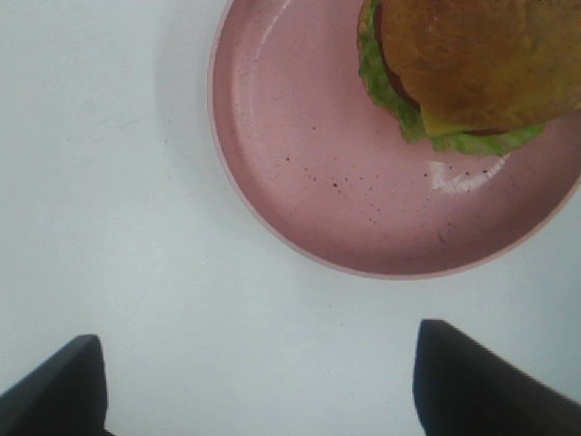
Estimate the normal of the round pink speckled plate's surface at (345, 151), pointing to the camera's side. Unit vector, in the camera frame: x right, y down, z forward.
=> (0.04, 0.03, -1.00)
